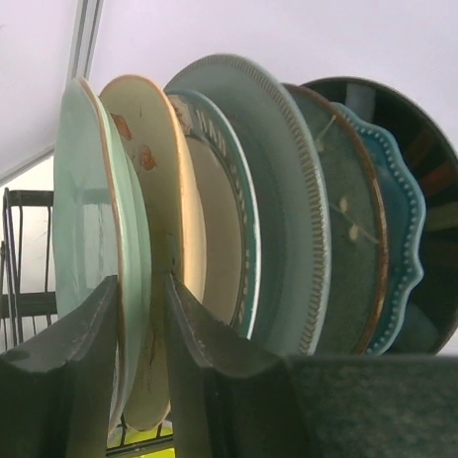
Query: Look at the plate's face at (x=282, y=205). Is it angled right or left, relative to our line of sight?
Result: Left
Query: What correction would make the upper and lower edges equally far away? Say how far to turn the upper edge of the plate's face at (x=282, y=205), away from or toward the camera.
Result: Turn it toward the camera by 4 degrees
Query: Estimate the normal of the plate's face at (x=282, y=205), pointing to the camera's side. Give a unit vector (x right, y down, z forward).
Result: (-0.79, -0.01, -0.62)
